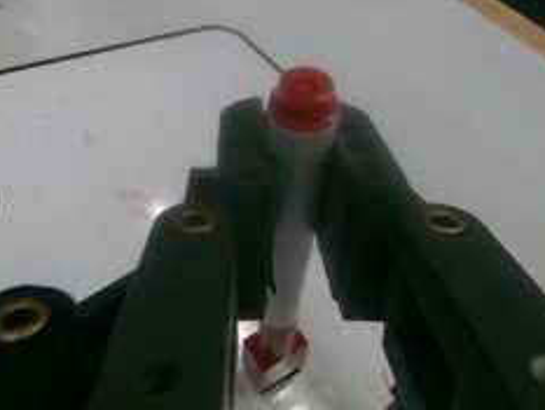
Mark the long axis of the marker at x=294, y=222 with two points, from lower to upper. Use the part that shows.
x=276, y=392 and x=309, y=68
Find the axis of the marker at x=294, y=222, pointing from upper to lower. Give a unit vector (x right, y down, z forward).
x=-0.06, y=0.76, z=0.65
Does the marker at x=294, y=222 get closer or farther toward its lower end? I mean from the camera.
Farther
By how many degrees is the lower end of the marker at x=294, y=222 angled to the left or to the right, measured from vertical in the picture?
6° left
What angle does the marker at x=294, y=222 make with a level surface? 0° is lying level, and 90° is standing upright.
74°
